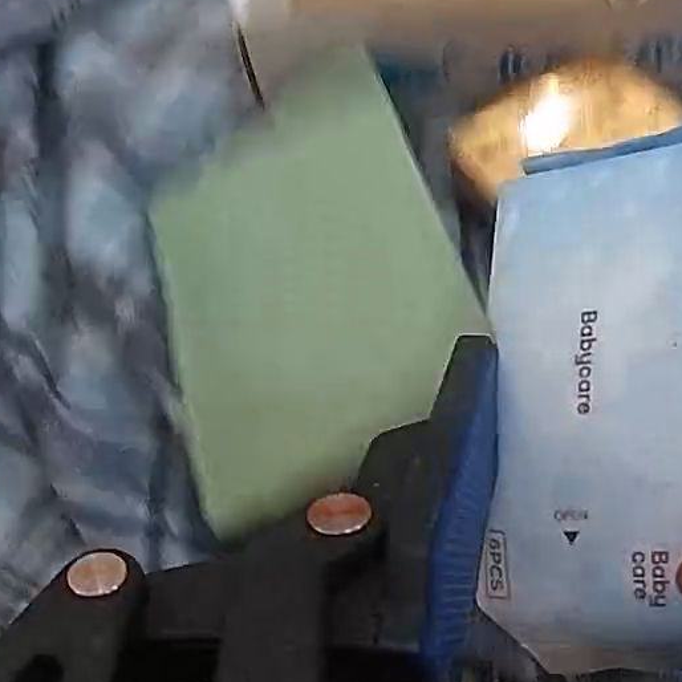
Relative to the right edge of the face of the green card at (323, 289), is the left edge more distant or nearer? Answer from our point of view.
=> more distant
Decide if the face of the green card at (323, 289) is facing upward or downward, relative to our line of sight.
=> up
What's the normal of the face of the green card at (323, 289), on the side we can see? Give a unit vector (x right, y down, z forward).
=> [-0.44, -0.39, -0.81]
